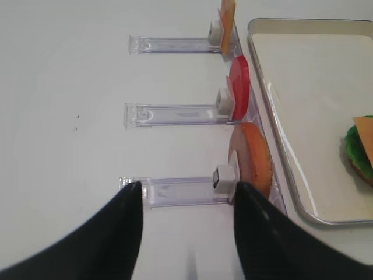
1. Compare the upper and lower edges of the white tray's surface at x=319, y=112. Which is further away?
the upper edge
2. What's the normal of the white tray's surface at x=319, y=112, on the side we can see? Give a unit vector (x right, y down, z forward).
[0.02, -0.54, -0.84]
